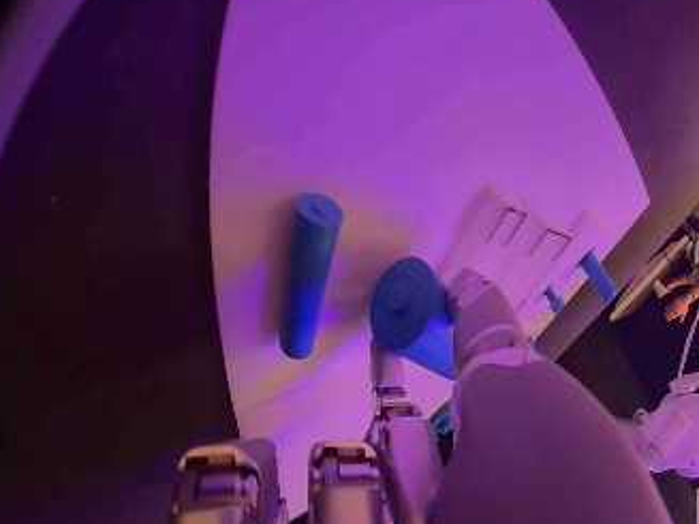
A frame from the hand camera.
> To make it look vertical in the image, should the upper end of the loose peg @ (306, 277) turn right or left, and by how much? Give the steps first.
Ends: upper (322, 195); lower (294, 358)
Result: Turn it 10 degrees left.
